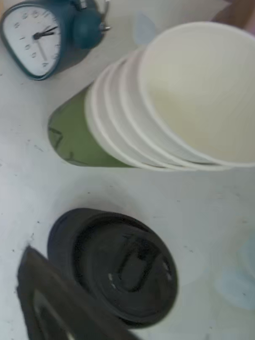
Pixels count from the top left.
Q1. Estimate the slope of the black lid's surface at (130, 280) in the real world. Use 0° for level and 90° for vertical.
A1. 4°

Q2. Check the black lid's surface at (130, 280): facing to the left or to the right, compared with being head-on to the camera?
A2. right

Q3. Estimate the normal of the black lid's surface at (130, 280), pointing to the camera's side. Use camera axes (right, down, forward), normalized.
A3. [0.54, -0.10, -0.84]

